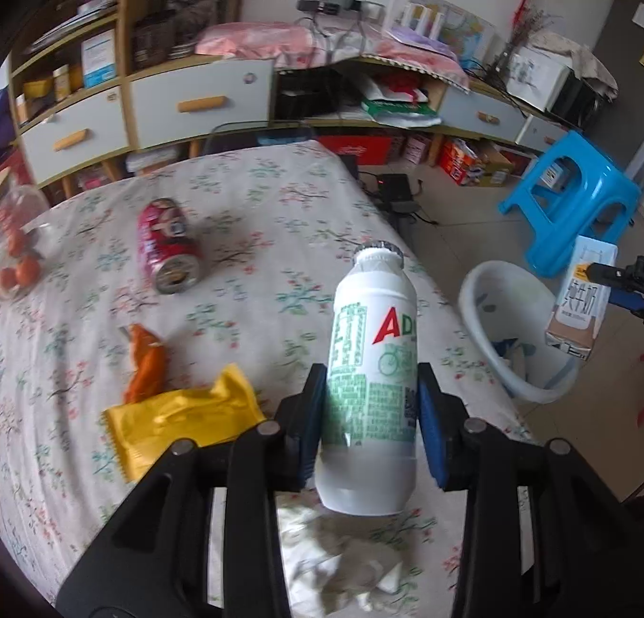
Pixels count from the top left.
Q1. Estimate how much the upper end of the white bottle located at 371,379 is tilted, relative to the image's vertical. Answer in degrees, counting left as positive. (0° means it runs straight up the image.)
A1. -4

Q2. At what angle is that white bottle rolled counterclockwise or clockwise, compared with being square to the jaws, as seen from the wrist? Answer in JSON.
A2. {"direction": "clockwise", "degrees": 5}

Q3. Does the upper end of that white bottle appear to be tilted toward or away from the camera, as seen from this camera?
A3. away

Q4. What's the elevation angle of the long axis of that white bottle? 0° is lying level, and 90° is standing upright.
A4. 9°

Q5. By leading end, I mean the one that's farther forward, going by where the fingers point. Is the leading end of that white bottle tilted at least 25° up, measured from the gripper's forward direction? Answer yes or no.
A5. yes

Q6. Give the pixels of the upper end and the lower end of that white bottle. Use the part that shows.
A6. 380,241 and 361,515

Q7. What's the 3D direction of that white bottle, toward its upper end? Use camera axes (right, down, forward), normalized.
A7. x=0.14, y=-0.91, z=0.39

